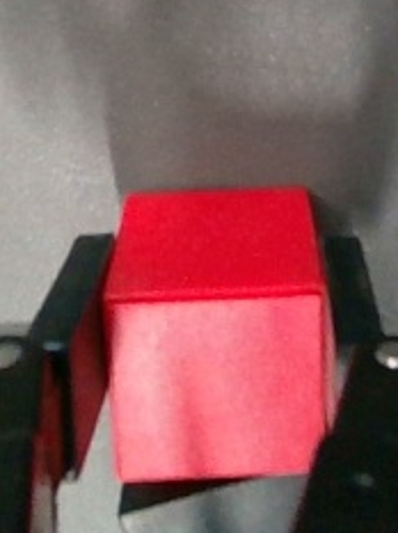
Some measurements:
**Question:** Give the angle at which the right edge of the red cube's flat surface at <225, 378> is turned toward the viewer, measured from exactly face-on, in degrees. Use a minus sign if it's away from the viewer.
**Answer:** -2

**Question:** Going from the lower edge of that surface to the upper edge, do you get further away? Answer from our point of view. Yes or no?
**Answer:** no

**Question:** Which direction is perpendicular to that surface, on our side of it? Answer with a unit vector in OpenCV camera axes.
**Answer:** (0.01, 0.42, -0.91)

